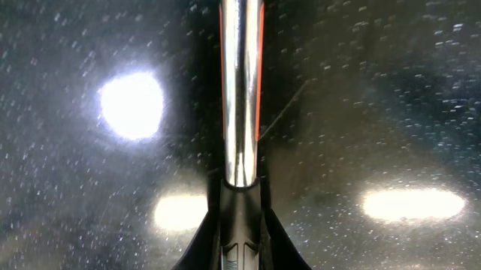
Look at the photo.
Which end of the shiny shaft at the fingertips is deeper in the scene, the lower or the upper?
Lower
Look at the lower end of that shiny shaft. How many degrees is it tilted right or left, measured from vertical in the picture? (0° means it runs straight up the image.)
1° left
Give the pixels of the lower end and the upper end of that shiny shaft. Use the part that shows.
239,187 and 242,0
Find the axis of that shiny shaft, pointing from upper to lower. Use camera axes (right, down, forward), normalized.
[-0.01, 0.88, 0.48]
